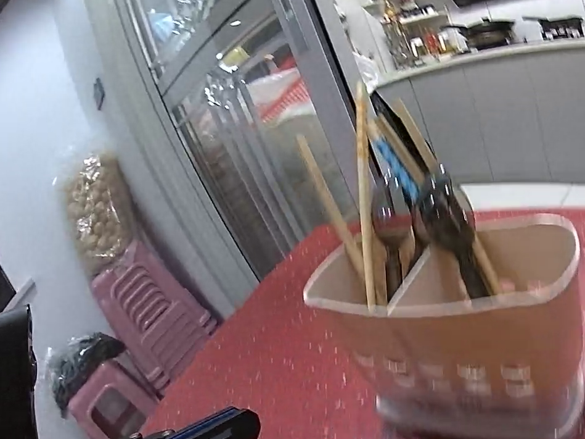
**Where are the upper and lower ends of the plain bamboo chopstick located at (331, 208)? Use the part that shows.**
(298, 135) and (367, 282)

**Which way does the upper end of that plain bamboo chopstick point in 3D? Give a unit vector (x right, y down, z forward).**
x=-0.40, y=-0.84, z=0.36

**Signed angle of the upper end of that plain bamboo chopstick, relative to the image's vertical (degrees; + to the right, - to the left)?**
-25

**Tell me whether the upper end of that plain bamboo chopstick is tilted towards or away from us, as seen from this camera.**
Away

